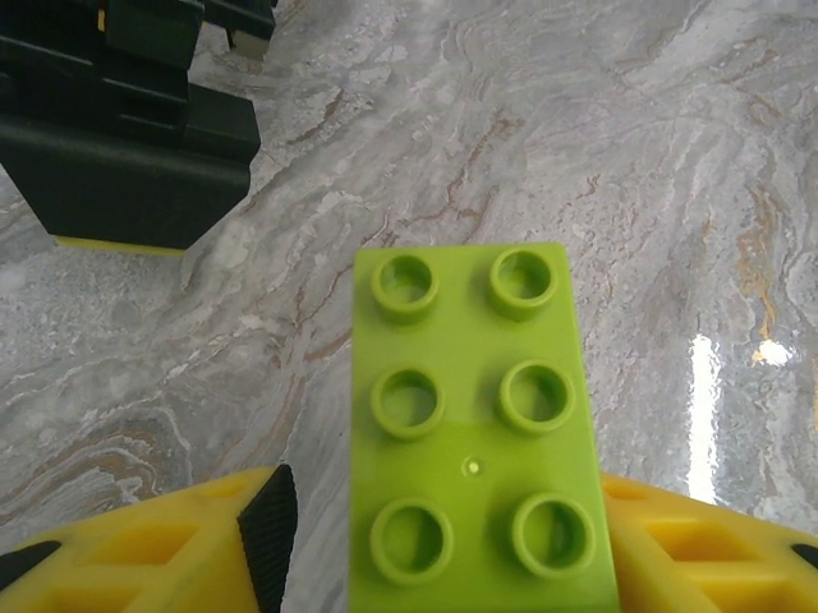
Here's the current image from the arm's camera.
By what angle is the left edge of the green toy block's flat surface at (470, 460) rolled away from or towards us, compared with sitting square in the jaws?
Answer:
0 deg
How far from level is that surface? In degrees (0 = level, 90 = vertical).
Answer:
4 deg
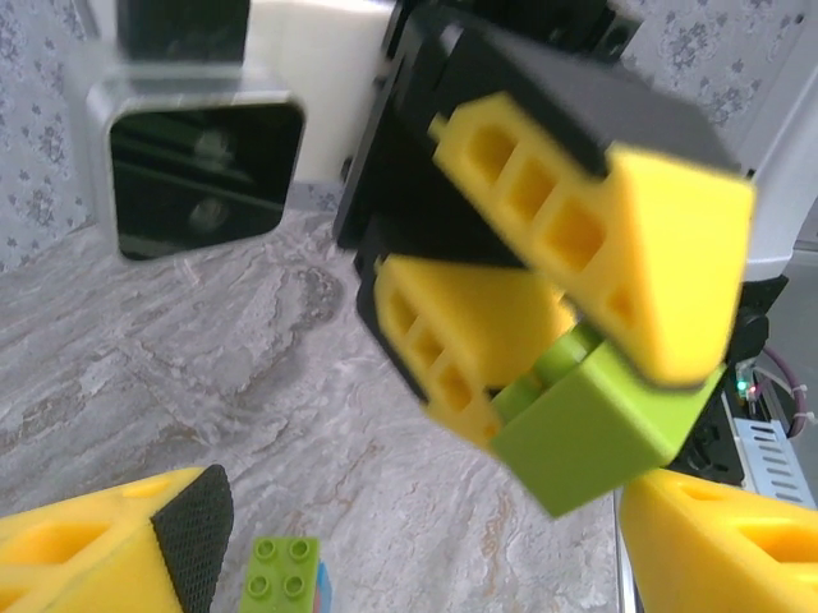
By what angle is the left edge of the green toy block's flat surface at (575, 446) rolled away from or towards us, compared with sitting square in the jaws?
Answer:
38 deg away
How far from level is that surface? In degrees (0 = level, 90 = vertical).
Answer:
83 deg
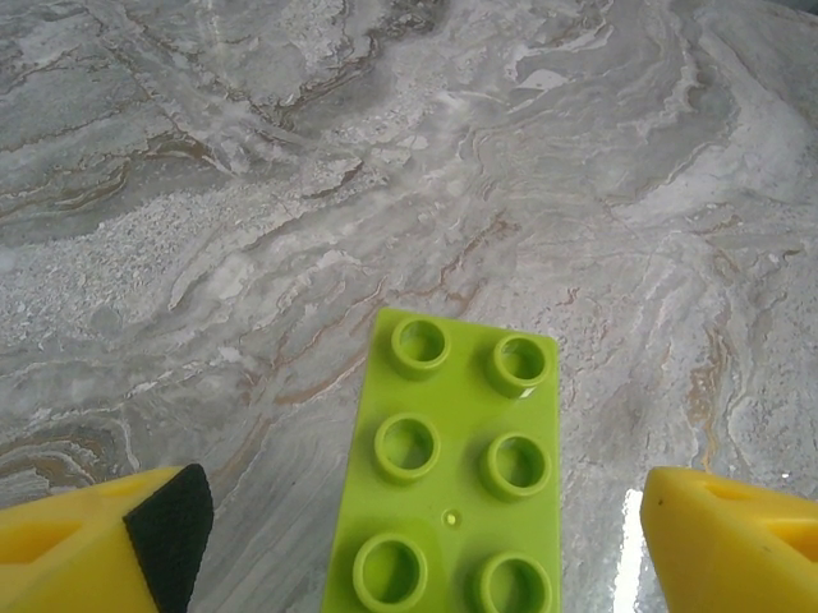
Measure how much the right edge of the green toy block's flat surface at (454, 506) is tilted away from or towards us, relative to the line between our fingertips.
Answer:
7 deg away
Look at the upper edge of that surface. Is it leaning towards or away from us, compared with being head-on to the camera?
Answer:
Away
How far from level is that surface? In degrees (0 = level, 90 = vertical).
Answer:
1 deg
